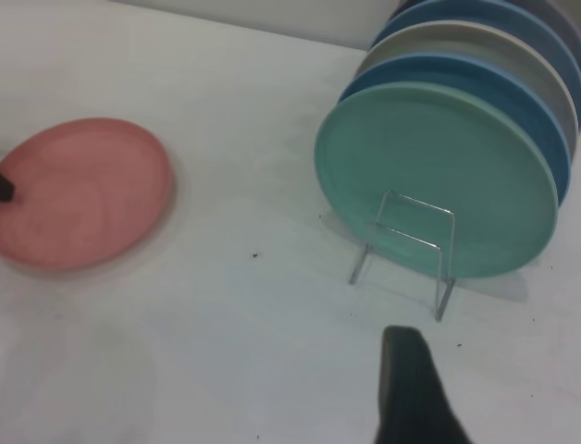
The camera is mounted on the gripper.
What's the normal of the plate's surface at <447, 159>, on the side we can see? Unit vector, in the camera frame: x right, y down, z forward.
[-0.48, 0.73, -0.48]

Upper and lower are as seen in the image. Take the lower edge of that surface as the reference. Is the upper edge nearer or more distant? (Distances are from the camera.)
Nearer

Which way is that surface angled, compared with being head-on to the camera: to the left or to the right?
Left

